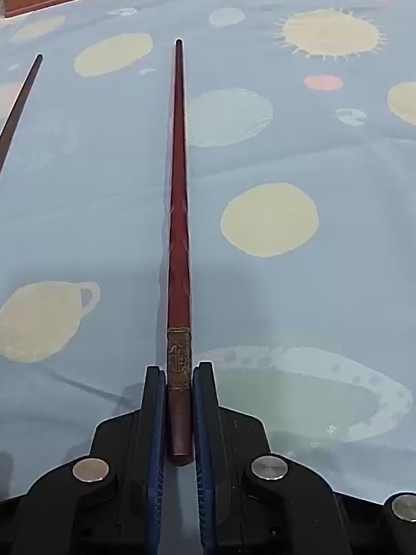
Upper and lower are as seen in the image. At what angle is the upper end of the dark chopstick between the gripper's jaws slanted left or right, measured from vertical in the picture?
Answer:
0 deg
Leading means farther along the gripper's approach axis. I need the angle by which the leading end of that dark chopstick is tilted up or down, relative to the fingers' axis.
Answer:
37 deg up
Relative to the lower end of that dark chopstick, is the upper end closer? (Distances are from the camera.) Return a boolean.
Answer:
false
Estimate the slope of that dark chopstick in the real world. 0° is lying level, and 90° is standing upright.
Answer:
1 deg
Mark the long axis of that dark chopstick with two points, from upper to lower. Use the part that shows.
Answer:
(178, 39) and (179, 464)
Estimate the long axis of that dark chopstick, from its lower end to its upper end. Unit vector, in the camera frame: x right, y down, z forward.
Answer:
[-0.04, -0.80, 0.60]
